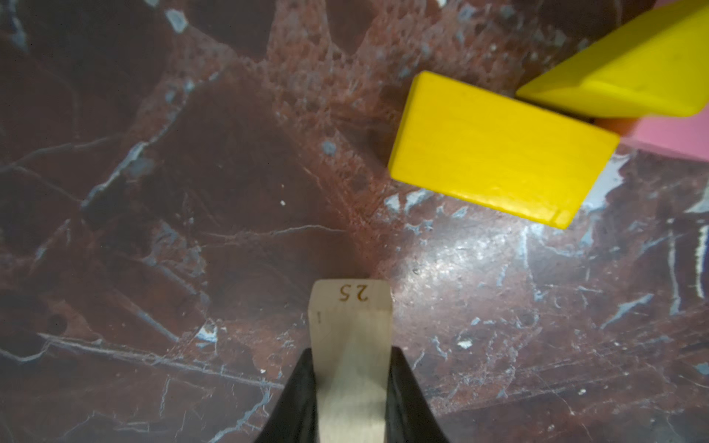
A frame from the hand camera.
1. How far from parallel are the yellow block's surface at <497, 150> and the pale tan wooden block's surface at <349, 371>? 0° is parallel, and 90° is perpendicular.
3°
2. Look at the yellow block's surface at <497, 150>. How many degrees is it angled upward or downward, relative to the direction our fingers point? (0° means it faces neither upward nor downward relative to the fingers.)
up by 4°
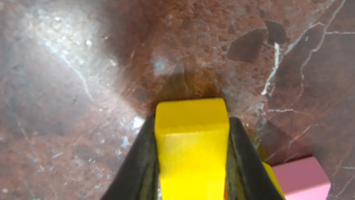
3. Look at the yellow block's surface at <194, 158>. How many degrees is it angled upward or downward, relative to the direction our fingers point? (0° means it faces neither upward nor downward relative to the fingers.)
up by 7°
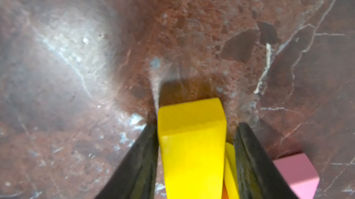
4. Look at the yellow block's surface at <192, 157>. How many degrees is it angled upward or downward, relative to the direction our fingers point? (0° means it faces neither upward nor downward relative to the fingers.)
up by 3°
